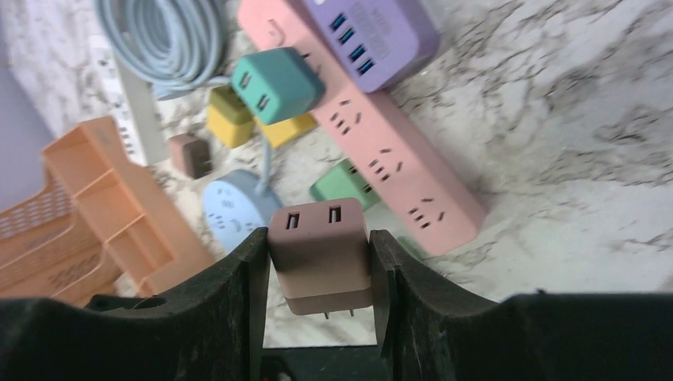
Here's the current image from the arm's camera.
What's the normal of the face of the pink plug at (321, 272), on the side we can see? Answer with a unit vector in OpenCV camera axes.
x=0.02, y=0.53, z=-0.85

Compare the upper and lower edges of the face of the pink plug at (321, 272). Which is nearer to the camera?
Upper

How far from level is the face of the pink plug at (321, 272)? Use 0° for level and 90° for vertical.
36 degrees

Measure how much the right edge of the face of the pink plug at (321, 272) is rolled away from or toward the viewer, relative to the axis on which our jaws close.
Away by 1 degree

